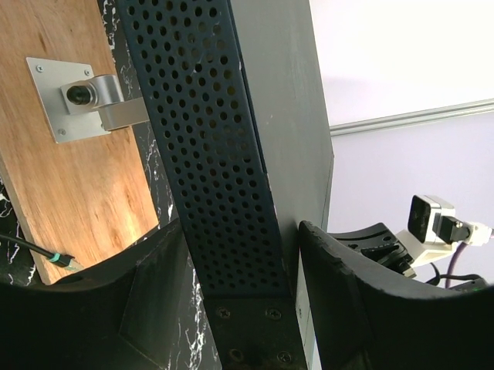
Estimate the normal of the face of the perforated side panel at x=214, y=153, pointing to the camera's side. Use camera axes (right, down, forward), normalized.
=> x=-0.28, y=0.32, z=-0.91
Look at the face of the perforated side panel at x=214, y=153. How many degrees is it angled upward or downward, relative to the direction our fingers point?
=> up by 29 degrees
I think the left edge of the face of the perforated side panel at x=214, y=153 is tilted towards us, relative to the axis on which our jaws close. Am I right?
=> no
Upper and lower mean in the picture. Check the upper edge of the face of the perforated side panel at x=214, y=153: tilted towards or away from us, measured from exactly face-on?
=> towards
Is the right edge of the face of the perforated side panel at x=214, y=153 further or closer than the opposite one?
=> closer
